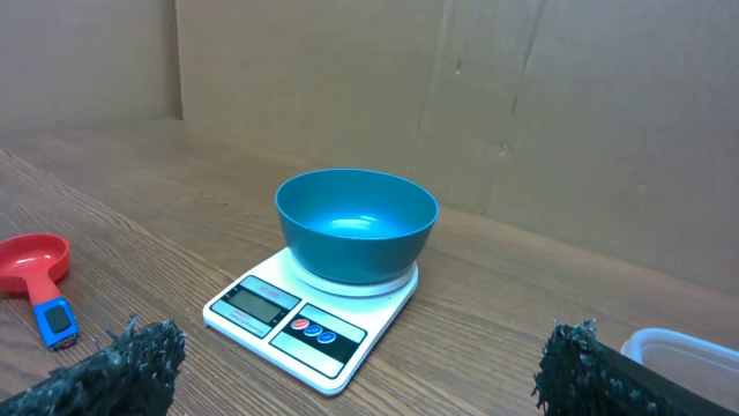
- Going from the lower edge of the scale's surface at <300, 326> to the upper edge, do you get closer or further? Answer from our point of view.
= further
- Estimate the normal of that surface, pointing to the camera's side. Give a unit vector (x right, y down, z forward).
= (0.05, -0.86, -0.51)
